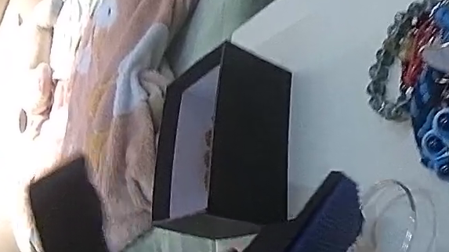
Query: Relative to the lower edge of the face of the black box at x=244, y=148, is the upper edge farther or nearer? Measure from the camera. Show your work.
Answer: Normal (right, down, forward): x=0.50, y=-0.25, z=-0.83
Result: farther
